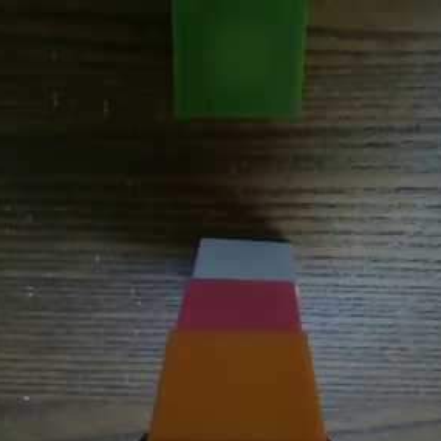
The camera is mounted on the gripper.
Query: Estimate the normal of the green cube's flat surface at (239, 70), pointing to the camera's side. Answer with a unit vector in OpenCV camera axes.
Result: (-0.03, 0.30, -0.95)
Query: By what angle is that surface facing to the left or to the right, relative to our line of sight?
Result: 0 degrees
